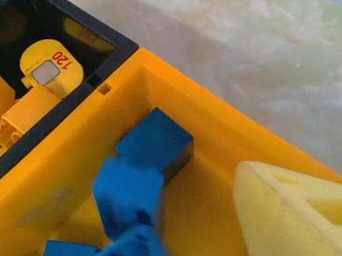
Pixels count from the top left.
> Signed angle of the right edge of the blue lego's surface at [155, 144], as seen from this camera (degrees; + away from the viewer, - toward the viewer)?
-5
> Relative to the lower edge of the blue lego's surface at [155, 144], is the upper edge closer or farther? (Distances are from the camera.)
Farther.
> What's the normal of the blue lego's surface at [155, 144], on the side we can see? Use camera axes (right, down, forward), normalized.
x=-0.05, y=-0.38, z=-0.93
